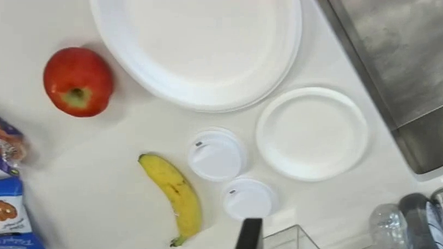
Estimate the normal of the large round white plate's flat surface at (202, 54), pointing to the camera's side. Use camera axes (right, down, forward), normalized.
[-0.16, 0.51, -0.85]

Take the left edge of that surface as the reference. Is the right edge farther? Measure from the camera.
no

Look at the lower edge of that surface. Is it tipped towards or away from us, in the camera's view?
away from us

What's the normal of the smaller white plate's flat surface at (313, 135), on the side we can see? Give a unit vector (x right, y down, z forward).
[-0.18, 0.52, -0.83]

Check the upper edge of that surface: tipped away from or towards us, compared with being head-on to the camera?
towards us

